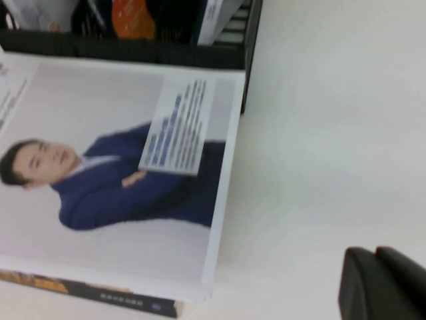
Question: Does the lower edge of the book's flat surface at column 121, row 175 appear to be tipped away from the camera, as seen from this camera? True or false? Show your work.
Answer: Normal (right, down, forward): x=-0.04, y=-0.57, z=-0.82
Result: False

